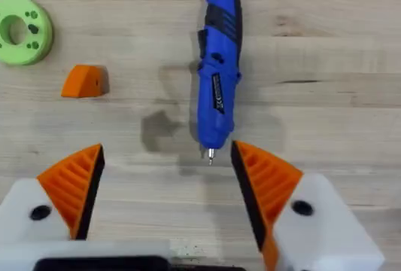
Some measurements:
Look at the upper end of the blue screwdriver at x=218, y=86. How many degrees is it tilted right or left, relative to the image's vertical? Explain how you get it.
Ends: upper x=225, y=0; lower x=211, y=164
Result: 5 degrees right

